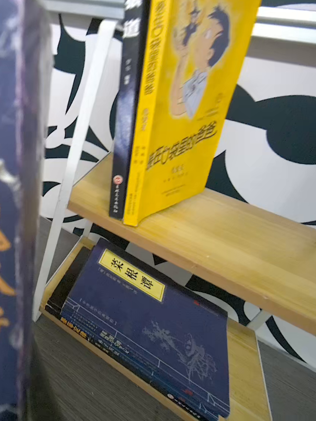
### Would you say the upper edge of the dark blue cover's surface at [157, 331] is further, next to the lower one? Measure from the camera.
yes

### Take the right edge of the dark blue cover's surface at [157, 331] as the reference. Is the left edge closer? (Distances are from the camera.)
yes

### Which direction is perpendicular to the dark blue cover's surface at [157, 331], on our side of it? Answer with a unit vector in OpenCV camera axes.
(0.43, -0.75, -0.51)

